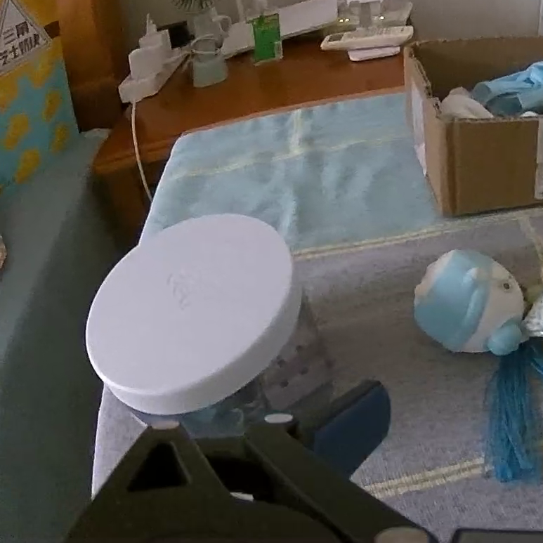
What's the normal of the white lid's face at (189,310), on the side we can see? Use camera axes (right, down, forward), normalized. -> [-0.28, -0.71, -0.64]
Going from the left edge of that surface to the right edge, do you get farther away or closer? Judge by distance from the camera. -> closer
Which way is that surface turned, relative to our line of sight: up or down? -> up
